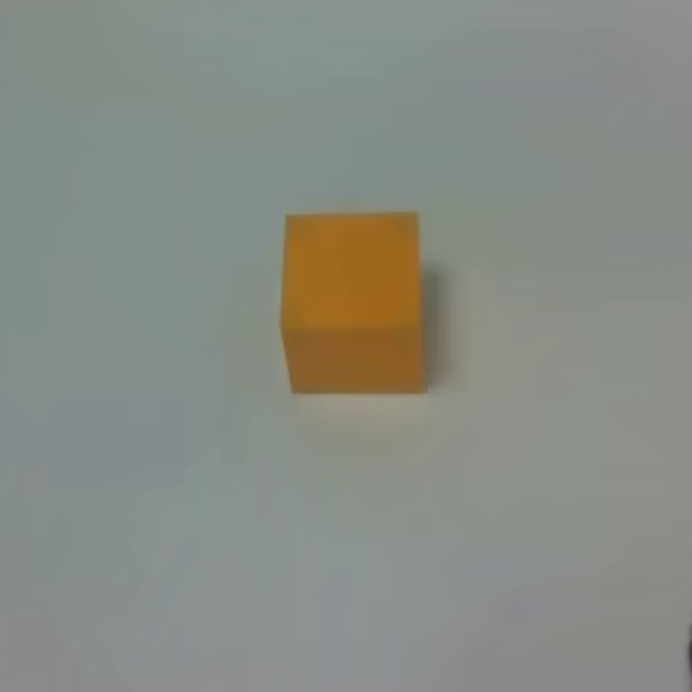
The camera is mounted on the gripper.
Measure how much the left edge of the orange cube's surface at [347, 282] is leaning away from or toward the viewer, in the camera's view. away from the viewer by 3 deg
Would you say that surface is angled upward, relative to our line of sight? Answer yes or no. yes
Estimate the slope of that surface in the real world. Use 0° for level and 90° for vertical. 1 deg
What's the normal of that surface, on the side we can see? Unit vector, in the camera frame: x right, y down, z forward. x=-0.04, y=-0.53, z=-0.85
